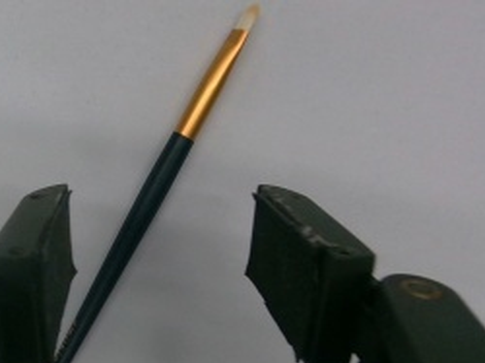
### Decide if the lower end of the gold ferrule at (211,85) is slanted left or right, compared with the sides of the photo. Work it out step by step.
Ends: lower (184,136); upper (241,28)
Result: left

